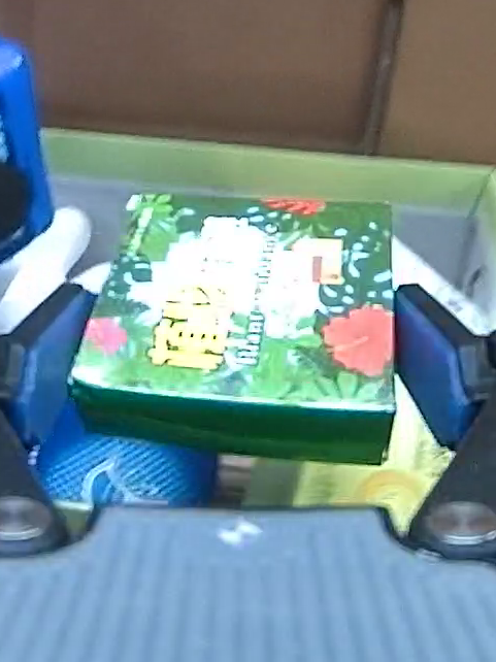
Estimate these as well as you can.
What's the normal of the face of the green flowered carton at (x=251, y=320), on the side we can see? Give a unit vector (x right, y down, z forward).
(-0.04, -0.62, -0.79)
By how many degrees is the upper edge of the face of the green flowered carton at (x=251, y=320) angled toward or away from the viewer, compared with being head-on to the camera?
away by 39°
